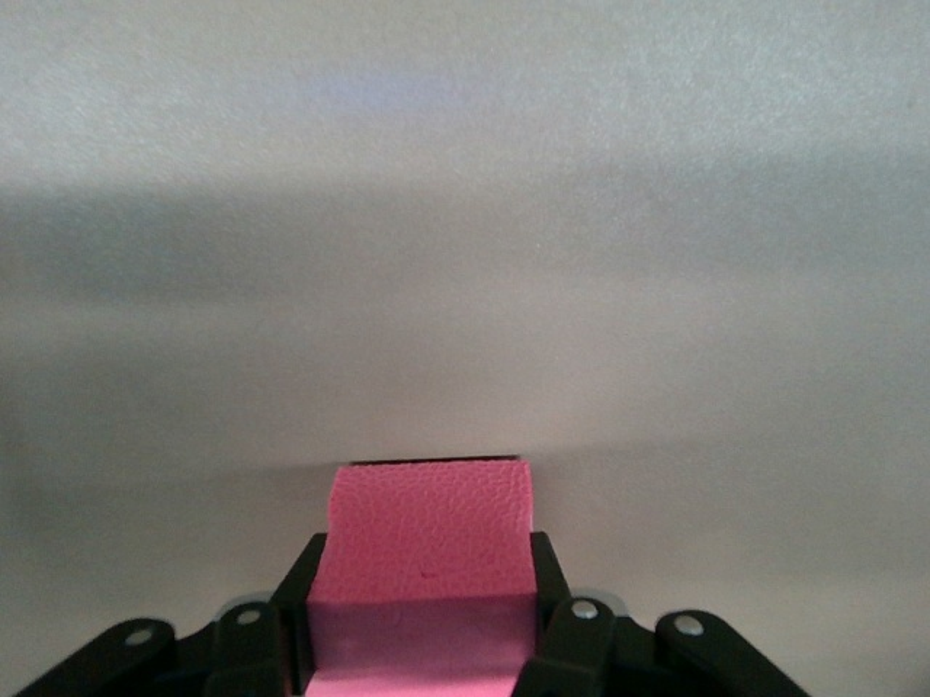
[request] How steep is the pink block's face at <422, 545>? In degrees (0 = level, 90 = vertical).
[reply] 89°
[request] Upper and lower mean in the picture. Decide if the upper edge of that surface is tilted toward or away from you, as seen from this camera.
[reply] away
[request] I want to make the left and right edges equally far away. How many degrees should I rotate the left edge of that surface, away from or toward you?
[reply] turn it 4° toward me
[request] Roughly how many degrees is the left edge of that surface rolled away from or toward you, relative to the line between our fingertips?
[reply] 1° toward
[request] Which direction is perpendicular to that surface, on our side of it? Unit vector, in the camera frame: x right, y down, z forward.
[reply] (0.00, -0.95, -0.32)
